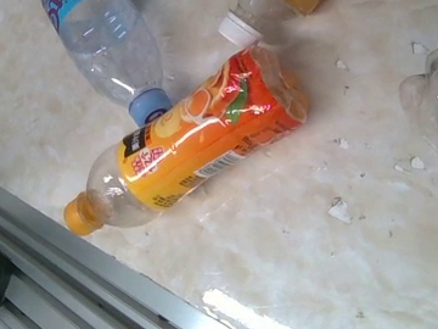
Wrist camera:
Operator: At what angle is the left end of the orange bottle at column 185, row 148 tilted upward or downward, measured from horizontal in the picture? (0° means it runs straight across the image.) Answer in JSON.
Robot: {"direction": "down", "degrees": 34}
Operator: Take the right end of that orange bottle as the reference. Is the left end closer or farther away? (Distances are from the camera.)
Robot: farther away
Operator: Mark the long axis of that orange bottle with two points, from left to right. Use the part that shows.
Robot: column 67, row 227 and column 293, row 74
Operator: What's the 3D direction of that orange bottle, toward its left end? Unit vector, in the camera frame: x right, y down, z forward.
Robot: [-0.76, 0.48, 0.43]
